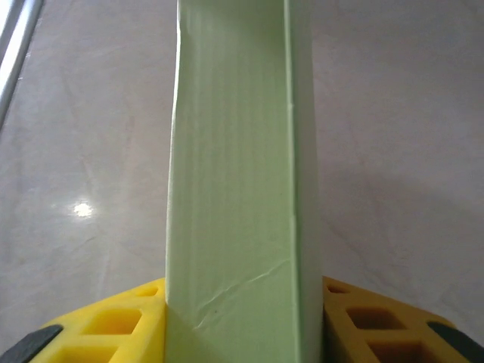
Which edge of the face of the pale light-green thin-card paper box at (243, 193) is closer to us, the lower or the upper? lower
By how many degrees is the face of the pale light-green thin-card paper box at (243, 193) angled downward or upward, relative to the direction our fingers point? 39 degrees up
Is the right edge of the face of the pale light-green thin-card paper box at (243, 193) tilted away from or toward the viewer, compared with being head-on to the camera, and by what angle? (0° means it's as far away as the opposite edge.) 5 degrees toward
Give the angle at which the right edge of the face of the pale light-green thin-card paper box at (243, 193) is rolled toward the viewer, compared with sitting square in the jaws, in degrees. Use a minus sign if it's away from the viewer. 5
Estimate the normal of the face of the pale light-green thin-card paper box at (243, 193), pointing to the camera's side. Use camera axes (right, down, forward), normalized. [-0.09, -0.23, -0.97]
